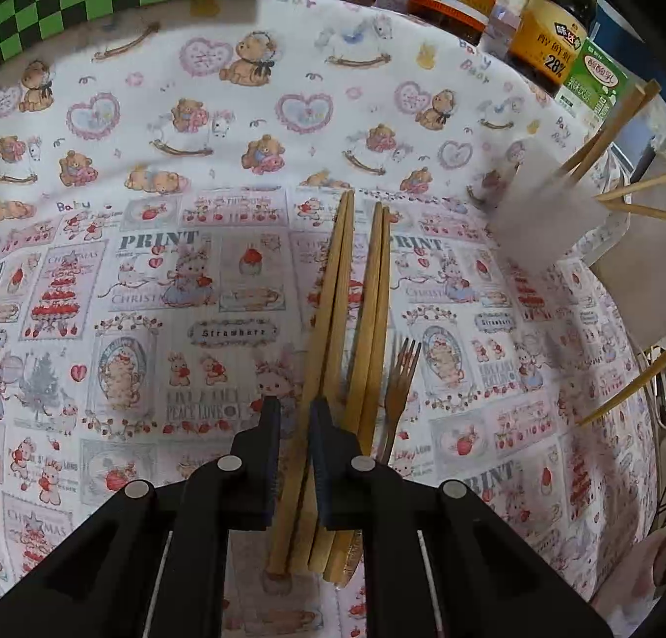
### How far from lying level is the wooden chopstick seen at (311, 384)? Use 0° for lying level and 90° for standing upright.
1°

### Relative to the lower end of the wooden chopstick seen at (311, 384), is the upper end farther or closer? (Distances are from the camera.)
Farther

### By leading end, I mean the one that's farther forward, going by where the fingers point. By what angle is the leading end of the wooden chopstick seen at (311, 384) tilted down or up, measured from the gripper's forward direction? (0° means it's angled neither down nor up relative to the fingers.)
45° up

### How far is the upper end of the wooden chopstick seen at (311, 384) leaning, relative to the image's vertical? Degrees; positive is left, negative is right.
-11

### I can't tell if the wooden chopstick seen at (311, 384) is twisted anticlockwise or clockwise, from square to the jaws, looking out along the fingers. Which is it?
Clockwise

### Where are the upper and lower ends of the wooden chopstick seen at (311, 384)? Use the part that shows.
(343, 192) and (271, 573)

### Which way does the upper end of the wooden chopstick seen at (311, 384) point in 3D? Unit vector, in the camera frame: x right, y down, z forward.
(0.13, -0.83, 0.54)

